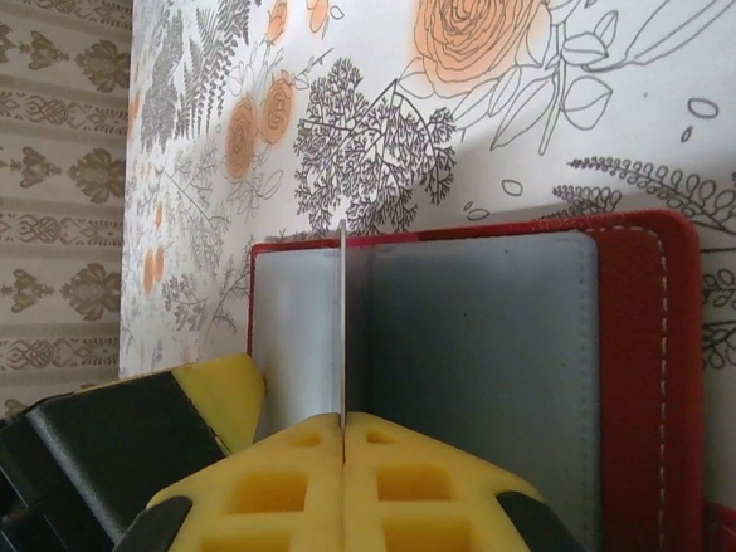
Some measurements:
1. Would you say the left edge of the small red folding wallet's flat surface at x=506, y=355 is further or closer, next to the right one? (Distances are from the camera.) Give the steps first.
Normal (right, down, forward): [-0.81, -0.04, -0.59]
Result: Further
